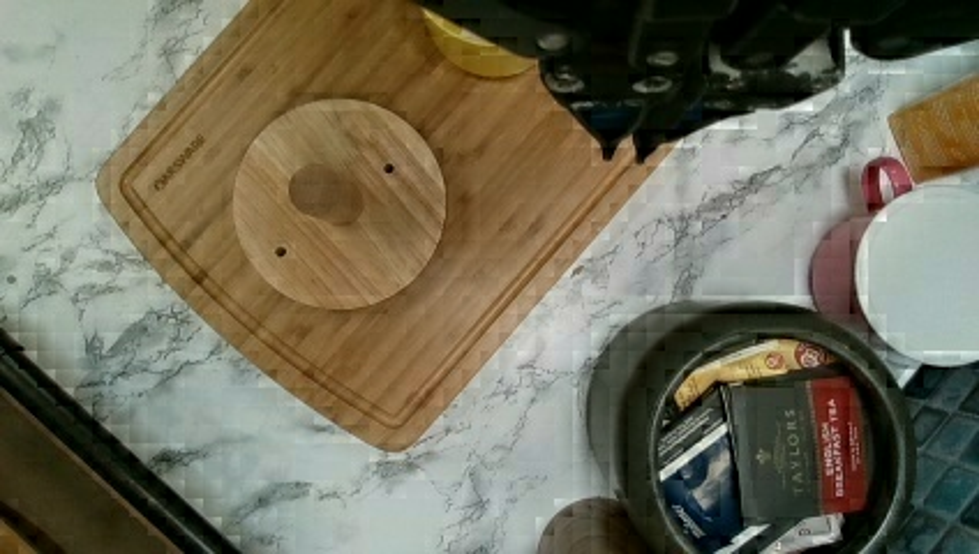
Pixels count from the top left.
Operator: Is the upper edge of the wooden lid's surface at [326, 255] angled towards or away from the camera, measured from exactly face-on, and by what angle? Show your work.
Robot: Normal (right, down, forward): [-0.01, -0.02, -1.00]
Result: away from the camera by 3°
